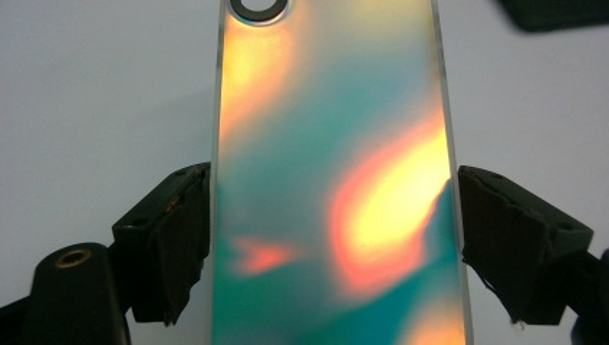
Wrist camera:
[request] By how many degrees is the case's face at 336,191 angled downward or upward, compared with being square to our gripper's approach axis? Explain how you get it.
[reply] Normal (right, down, forward): (0.05, -0.13, -0.99)
Fingers: (0.00, -0.30, 0.95)
Result: 25 deg upward
